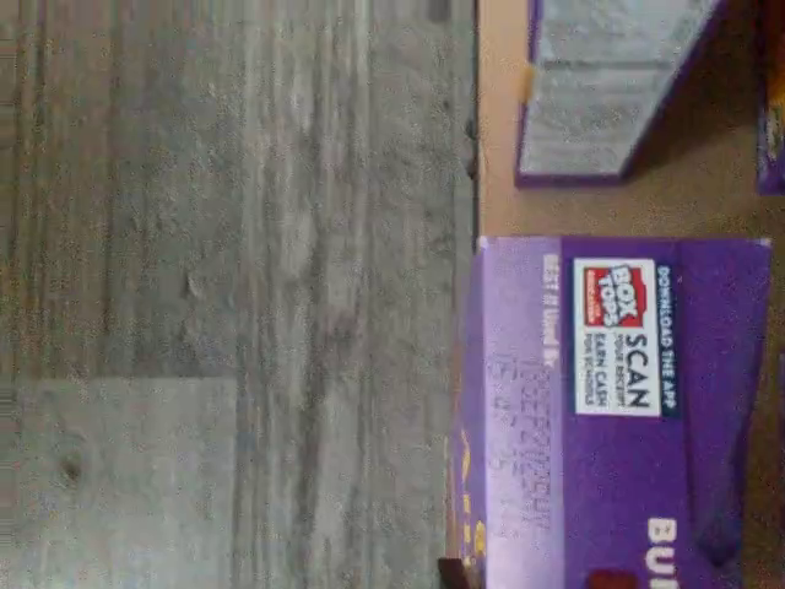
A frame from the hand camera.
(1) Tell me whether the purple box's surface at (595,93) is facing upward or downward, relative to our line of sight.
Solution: down
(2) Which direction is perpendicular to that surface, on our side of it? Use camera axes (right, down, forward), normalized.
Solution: (-0.04, 0.99, -0.13)
